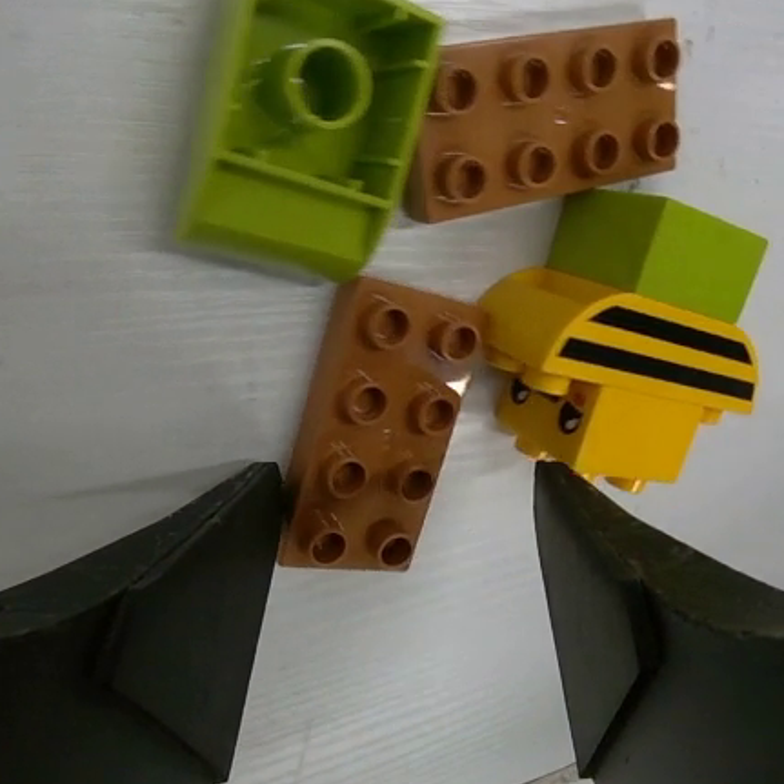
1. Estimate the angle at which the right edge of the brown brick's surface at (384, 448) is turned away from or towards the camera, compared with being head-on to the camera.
Away from the camera by 21 deg.
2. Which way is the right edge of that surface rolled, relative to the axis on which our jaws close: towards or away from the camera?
Away from the camera.
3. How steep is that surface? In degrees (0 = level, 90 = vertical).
3 deg.
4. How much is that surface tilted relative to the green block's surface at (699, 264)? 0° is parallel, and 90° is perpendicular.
3 deg.
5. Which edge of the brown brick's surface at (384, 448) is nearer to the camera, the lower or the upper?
The upper edge.
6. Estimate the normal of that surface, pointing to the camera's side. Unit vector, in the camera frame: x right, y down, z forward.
x=0.34, y=0.30, z=-0.89
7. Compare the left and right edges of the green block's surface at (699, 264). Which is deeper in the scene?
The right edge.
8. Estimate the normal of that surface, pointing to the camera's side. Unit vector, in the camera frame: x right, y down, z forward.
x=0.39, y=0.30, z=-0.87
